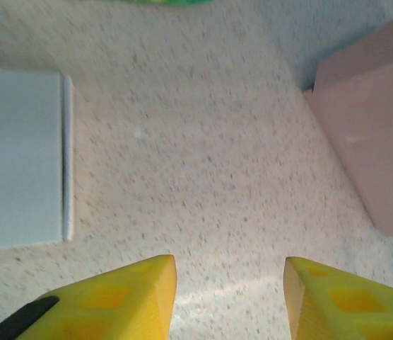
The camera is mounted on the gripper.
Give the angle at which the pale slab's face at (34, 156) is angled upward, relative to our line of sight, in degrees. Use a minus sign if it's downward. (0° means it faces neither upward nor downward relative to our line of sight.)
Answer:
4
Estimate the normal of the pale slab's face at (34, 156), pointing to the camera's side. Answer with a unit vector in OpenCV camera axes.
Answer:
x=0.24, y=-0.02, z=-0.97
